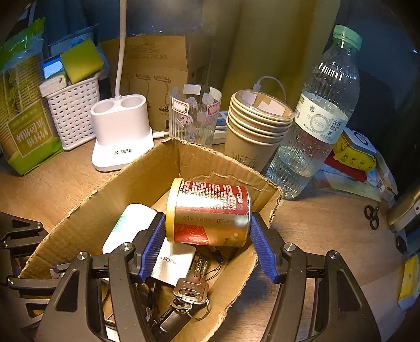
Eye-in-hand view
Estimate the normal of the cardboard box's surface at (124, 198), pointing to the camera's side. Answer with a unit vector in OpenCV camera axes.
[0.83, 0.39, -0.40]
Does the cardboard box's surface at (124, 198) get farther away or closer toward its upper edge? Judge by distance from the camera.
Closer.
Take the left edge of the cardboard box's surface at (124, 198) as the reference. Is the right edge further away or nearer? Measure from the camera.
Further away.
